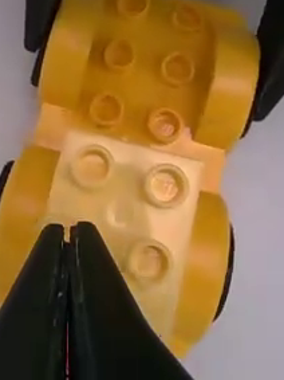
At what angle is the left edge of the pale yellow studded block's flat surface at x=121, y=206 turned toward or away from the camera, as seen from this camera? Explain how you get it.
Normal (right, down, forward): [0.13, -0.01, -0.99]
Result: Toward by 5 degrees
